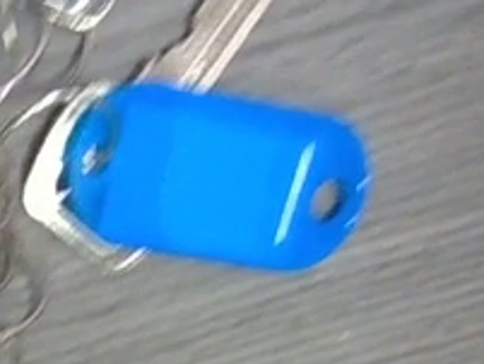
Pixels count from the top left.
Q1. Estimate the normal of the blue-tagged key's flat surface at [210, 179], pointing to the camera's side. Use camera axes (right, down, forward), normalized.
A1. [0.52, 0.05, -0.85]

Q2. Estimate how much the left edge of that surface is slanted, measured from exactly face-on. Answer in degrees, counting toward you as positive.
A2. 30

